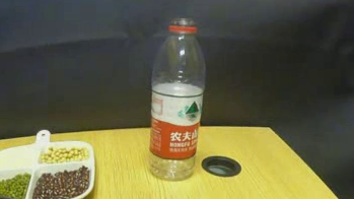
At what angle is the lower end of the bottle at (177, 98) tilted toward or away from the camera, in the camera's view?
away from the camera by 8°

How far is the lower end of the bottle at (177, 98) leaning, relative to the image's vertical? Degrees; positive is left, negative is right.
4

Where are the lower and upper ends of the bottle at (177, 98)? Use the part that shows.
(171, 180) and (182, 18)

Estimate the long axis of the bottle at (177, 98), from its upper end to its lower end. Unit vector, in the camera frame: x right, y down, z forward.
[-0.07, 0.99, 0.12]

